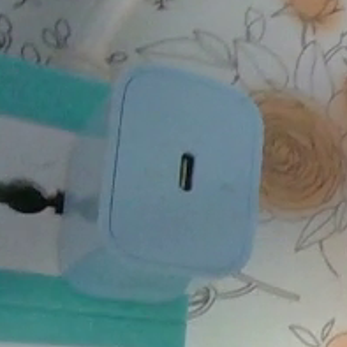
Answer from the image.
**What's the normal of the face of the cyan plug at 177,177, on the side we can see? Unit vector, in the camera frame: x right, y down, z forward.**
(0.25, -0.22, -0.94)

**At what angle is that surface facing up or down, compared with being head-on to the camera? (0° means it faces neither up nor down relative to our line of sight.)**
13 degrees up.

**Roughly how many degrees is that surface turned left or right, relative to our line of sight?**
15 degrees right.

